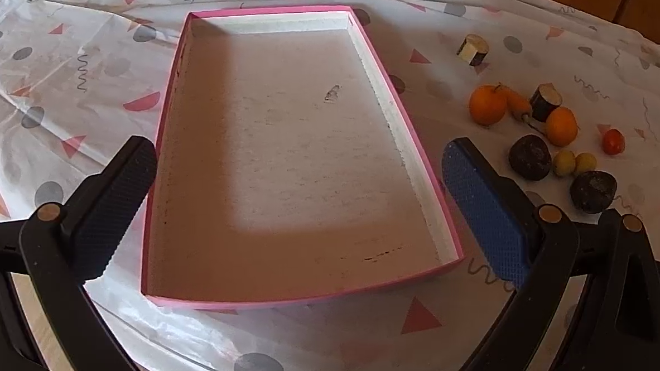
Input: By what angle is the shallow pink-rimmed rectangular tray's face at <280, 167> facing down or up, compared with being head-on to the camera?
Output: Up by 34°
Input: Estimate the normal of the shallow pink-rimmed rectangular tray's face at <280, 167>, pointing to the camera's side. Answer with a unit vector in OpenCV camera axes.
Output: x=0.11, y=-0.51, z=-0.86
